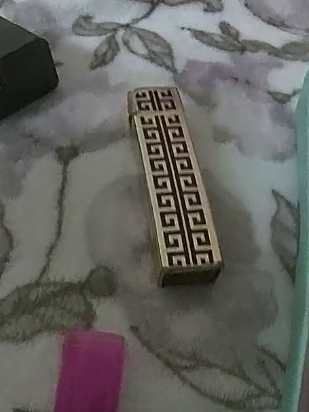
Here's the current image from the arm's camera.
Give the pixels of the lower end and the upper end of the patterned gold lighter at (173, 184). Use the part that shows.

(194, 284) and (148, 86)

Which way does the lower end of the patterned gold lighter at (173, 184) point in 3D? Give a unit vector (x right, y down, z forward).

(0.16, 0.85, -0.50)

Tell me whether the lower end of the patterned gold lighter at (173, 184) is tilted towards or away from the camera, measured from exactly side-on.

towards the camera

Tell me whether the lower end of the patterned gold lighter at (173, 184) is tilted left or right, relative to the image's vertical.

right

